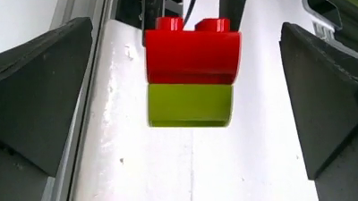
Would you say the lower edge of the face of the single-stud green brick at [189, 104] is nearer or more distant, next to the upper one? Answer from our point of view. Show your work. Normal (right, down, forward): x=-0.02, y=0.56, z=-0.83
Result: More distant
